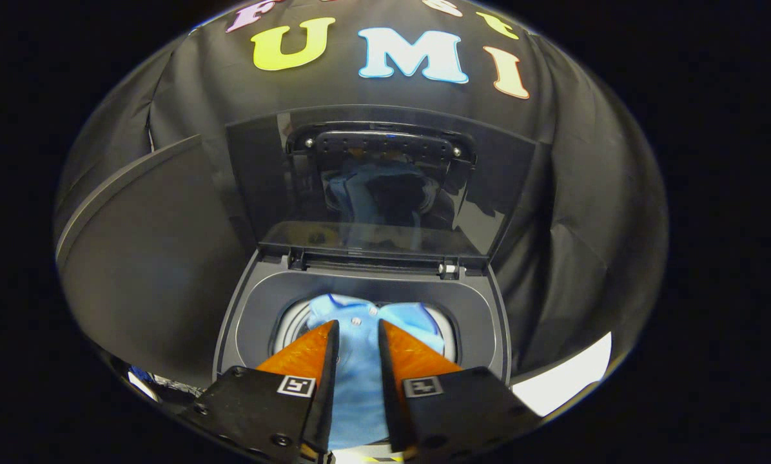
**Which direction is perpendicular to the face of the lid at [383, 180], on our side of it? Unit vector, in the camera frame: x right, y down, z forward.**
(0.01, 0.65, -0.76)

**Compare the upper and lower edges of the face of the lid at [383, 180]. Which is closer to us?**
upper

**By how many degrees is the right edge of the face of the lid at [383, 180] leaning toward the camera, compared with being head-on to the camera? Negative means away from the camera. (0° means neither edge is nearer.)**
0

